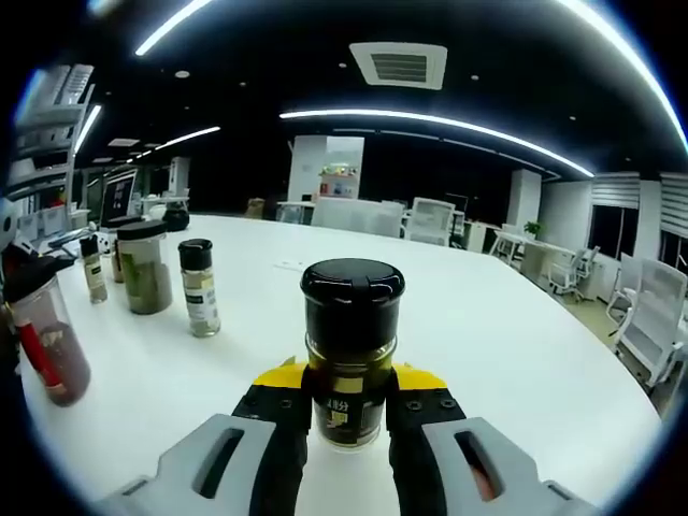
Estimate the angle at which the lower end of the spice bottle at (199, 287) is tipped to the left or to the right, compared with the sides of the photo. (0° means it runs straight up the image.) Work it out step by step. Ends: lower (206, 336); upper (195, 239)
Result: to the right by 6 degrees
